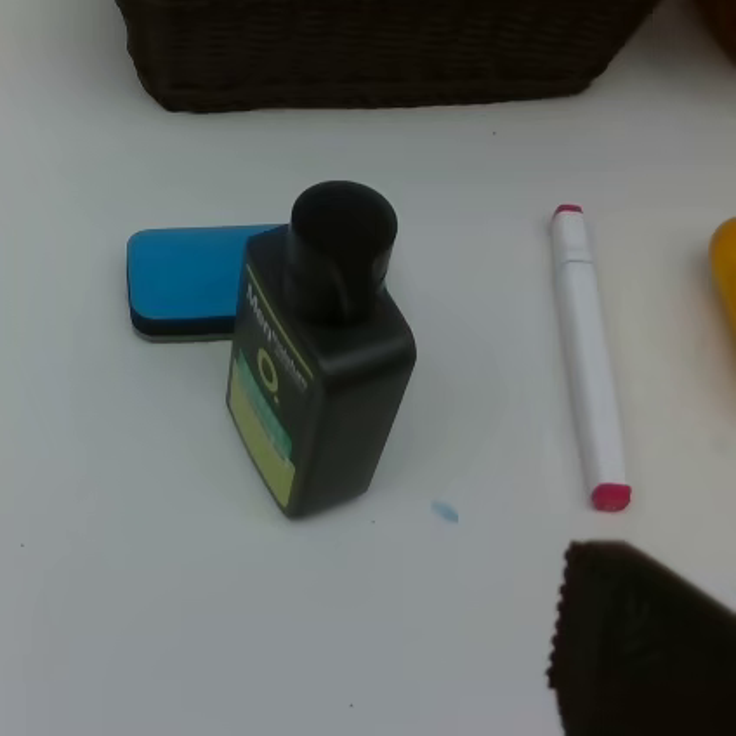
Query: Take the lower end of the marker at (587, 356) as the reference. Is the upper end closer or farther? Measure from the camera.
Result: Farther
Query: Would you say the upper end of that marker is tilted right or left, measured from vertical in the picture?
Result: Left
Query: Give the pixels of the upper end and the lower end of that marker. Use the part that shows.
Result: (560, 205) and (614, 511)
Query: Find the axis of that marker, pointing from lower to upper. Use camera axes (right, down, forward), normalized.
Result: x=-0.01, y=-0.82, z=0.58
